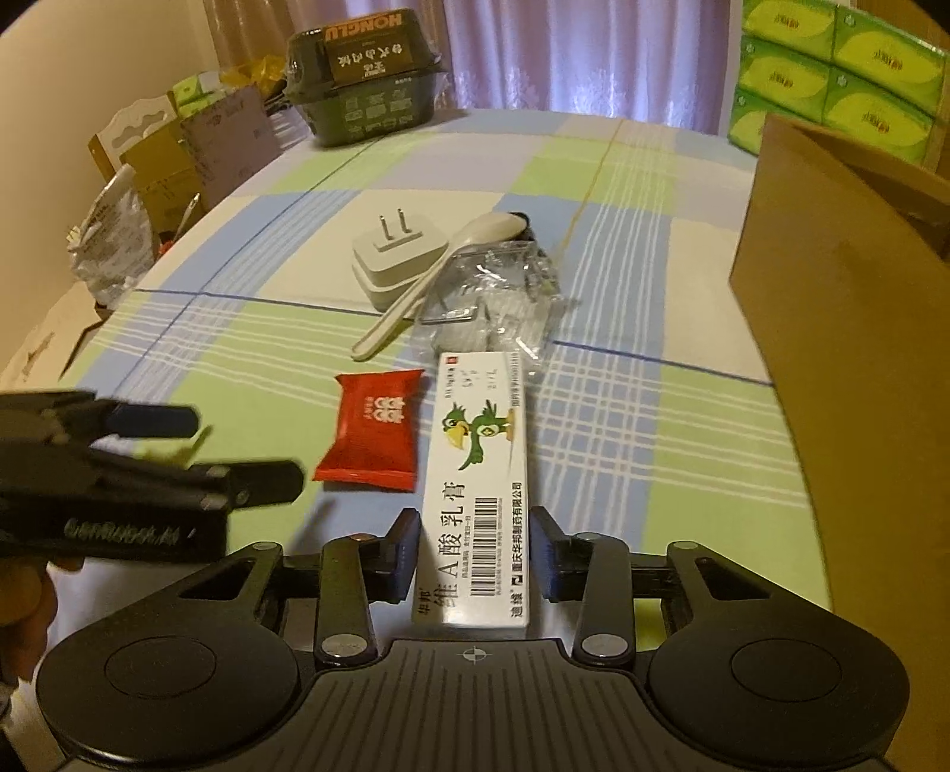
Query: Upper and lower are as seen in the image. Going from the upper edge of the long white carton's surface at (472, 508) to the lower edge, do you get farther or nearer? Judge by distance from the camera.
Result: Nearer.
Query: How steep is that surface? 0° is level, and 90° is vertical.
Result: 2 degrees.
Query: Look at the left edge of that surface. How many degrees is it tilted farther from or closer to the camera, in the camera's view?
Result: Farther from the camera by 5 degrees.
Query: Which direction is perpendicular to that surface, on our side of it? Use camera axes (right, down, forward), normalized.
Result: [-0.07, -0.66, -0.75]
